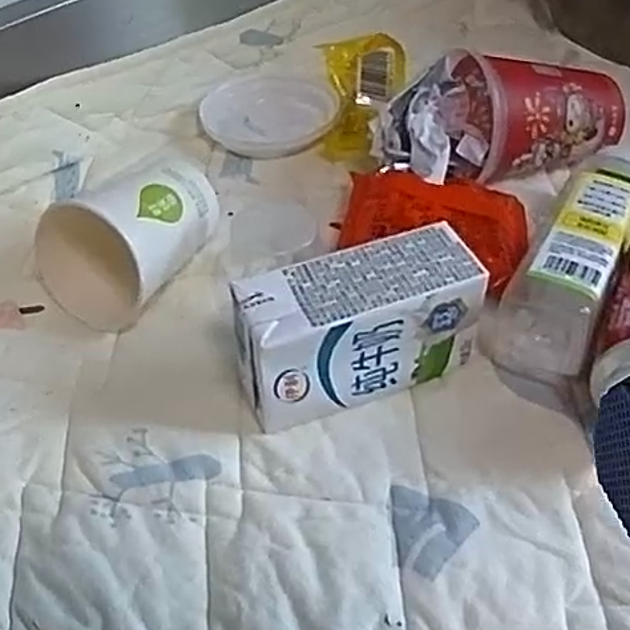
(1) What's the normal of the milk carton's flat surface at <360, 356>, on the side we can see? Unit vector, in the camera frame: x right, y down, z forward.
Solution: x=0.38, y=0.66, z=-0.65
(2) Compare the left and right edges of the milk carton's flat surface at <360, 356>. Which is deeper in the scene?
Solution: The right edge
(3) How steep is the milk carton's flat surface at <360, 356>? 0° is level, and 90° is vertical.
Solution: 90°
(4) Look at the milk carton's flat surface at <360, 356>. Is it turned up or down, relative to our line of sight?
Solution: Down
